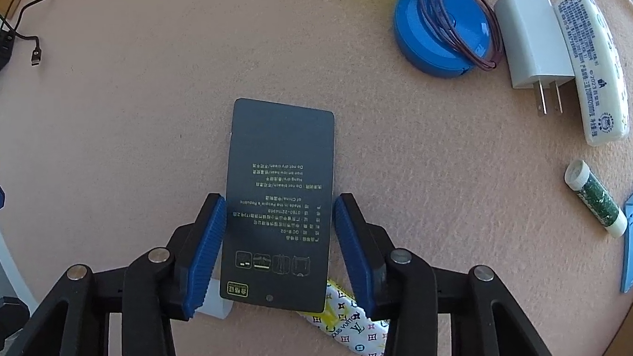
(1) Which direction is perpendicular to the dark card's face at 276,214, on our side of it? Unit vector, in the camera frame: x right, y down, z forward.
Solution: [-0.06, -0.08, -0.99]
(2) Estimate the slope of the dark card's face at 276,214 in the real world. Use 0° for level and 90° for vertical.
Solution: 7°.
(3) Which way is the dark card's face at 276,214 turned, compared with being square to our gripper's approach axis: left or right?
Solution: Left.
